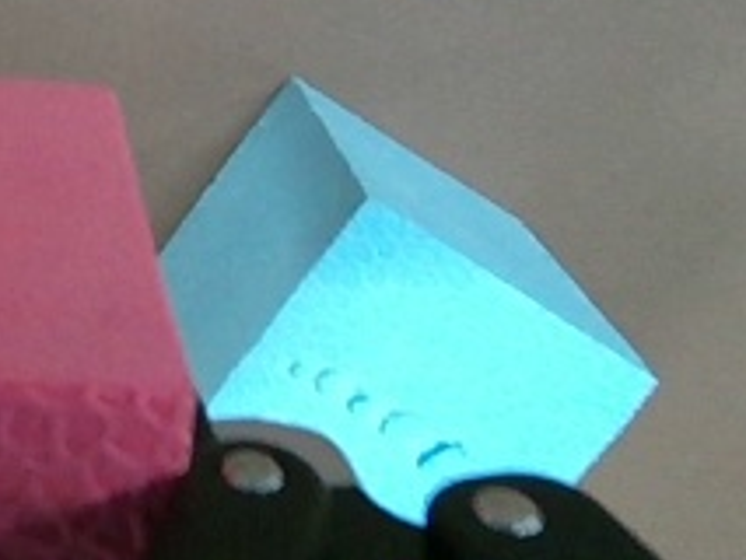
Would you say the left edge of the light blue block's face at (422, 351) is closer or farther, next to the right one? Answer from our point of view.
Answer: Closer.
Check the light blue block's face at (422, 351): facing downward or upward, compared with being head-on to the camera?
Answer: Down.
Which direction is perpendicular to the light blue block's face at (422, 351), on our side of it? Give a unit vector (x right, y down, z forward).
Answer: [0.24, 0.44, -0.86]
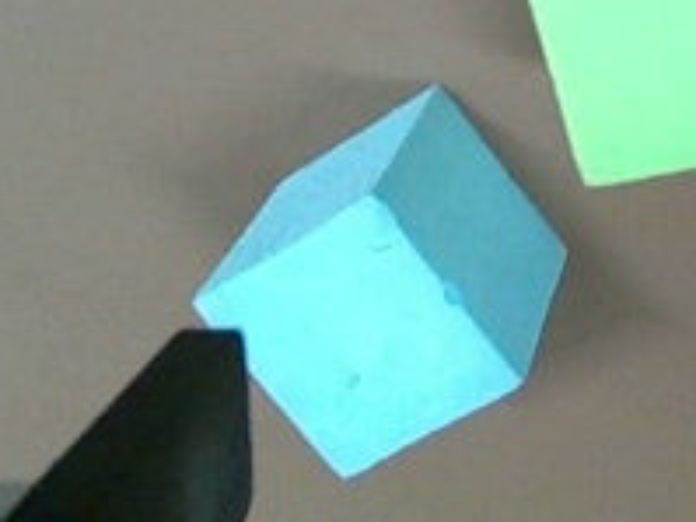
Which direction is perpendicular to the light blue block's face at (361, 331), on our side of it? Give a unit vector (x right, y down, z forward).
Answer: [-0.32, 0.51, -0.80]
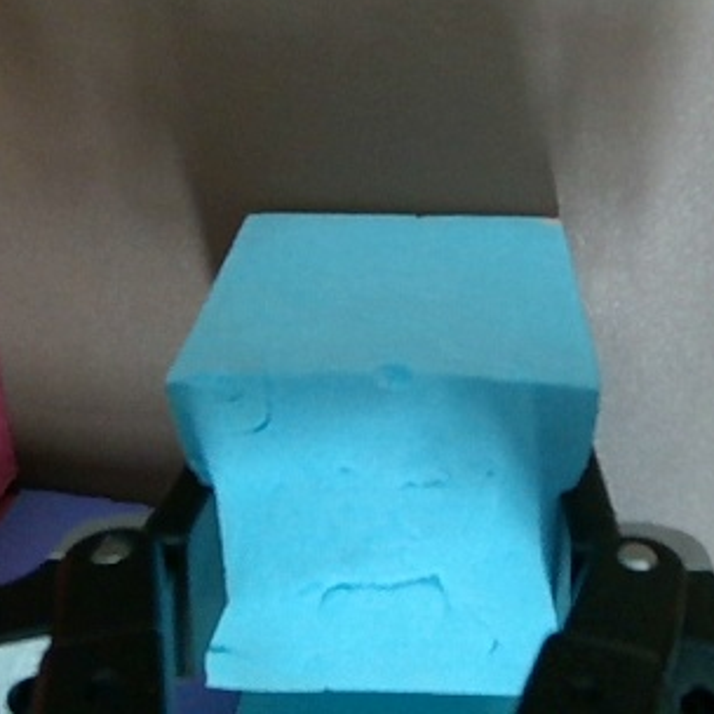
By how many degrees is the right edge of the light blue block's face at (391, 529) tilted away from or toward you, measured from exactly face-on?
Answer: 3° toward.
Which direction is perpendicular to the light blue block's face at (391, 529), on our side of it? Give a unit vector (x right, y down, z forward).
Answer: [-0.07, 0.54, -0.84]
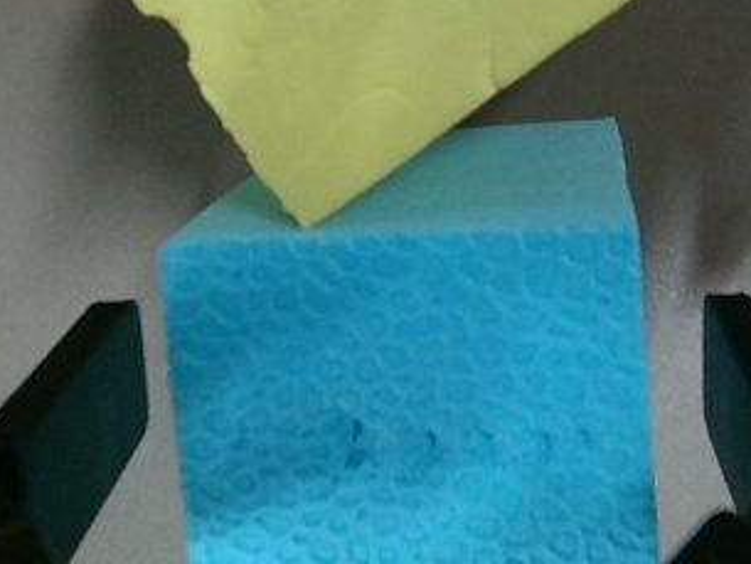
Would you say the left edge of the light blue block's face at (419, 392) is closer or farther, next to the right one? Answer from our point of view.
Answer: Farther.
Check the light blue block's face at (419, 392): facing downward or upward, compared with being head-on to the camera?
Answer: Down.
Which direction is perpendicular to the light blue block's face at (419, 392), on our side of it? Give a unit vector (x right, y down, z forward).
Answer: [-0.20, 0.34, -0.92]
